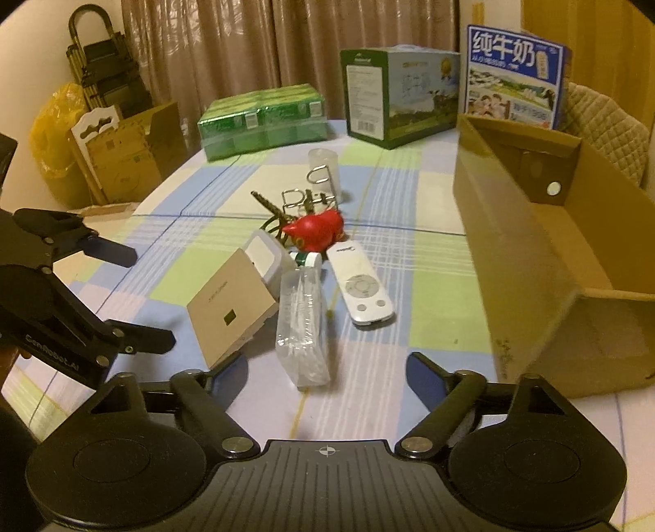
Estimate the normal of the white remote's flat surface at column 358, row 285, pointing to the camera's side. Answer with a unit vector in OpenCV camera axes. x=-0.12, y=-0.74, z=-0.67
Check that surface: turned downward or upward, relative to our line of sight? Up
